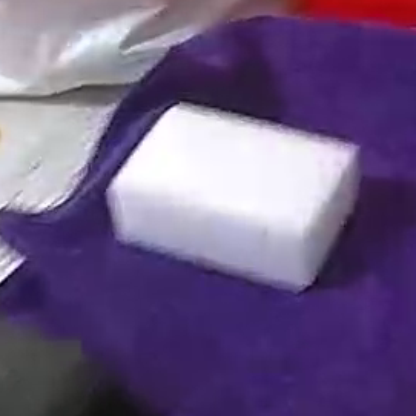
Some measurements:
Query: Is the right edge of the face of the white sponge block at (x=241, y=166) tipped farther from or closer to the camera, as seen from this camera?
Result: closer to the camera
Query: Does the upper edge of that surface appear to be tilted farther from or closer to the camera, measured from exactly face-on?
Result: farther from the camera
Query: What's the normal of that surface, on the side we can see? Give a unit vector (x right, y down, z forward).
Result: x=-0.18, y=-0.66, z=-0.73
